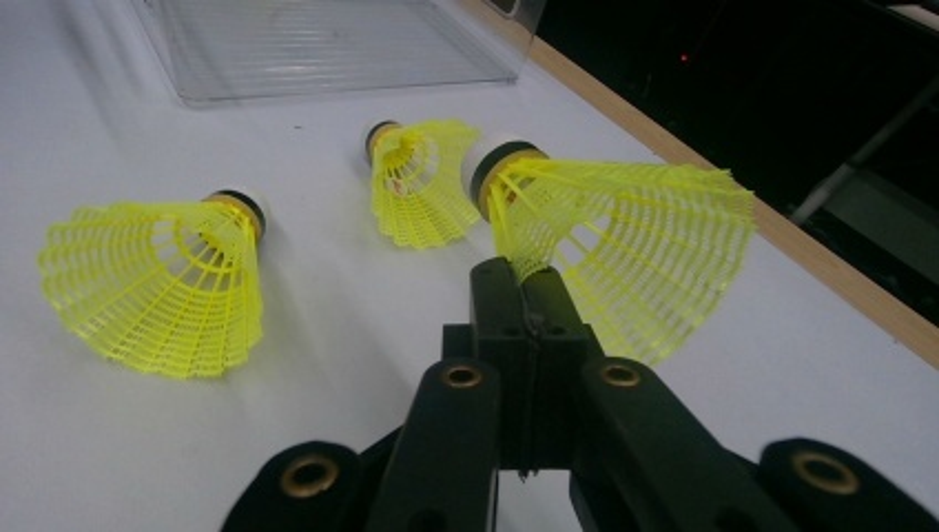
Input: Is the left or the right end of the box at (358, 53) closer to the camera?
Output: the left end
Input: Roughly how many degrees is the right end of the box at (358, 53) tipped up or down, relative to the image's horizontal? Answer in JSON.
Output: {"direction": "up", "degrees": 2}
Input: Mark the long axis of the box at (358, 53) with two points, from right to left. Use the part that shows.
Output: (542, 47) and (147, 61)
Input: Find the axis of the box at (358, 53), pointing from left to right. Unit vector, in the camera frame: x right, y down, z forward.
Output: x=0.82, y=-0.26, z=0.52
